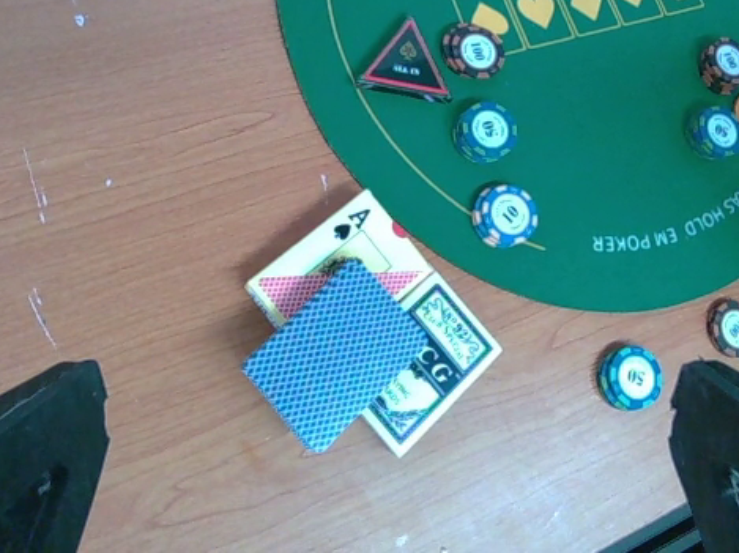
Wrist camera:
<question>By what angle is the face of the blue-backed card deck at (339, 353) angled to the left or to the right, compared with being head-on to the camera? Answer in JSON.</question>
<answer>{"direction": "right", "degrees": 11}</answer>
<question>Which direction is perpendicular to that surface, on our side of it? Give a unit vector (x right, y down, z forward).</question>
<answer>x=0.23, y=-0.07, z=-0.97</answer>
